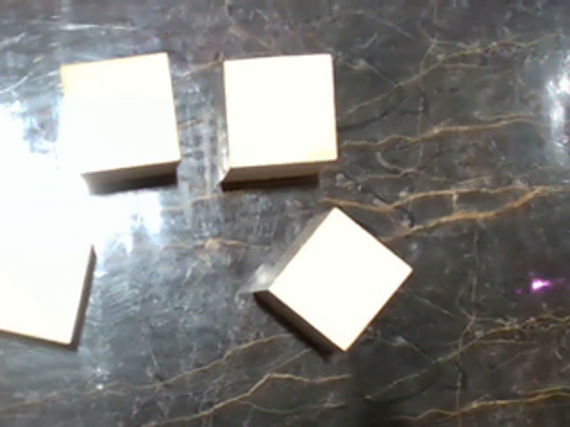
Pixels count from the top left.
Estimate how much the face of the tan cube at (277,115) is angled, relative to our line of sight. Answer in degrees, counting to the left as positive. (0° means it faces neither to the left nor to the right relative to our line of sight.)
-12
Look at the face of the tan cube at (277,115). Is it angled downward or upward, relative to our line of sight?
up
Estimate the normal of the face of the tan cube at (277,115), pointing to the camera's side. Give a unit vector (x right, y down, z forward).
[0.22, -0.11, -0.97]
